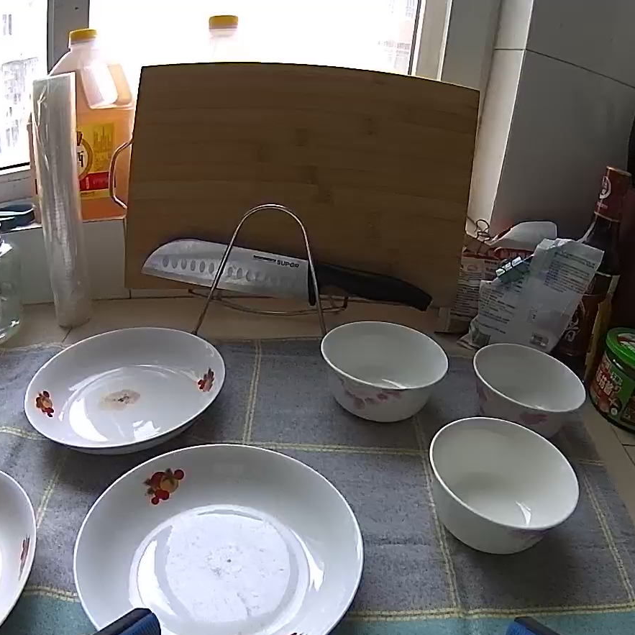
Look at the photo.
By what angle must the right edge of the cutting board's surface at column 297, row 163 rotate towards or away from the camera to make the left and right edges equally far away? 0°.
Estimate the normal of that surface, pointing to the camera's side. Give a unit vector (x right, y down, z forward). x=0.04, y=0.15, z=-0.99
